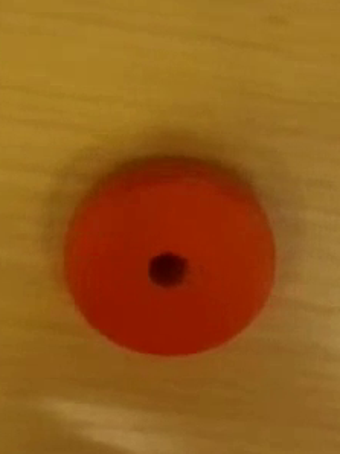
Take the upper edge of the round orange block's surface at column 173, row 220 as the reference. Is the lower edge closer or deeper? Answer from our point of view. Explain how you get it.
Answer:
Normal (right, down, forward): (0.03, 0.44, -0.90)
Result: deeper
